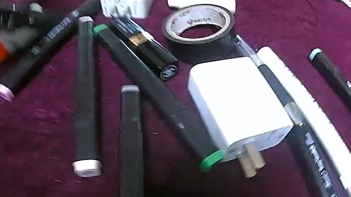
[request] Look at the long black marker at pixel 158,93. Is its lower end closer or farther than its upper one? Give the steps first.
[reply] Ends: lower 216,163; upper 95,27
Axis, upper to lower (right, down, forward): (0.59, 0.65, -0.48)
Result: closer
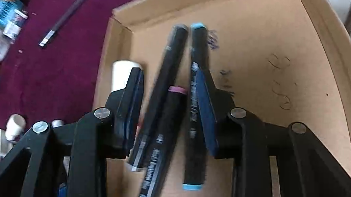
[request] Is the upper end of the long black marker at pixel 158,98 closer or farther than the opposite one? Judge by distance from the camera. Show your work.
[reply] Ends: upper 183,24; lower 133,170
Axis, lower to upper (right, down, forward): (0.29, -0.94, 0.17)
Result: farther
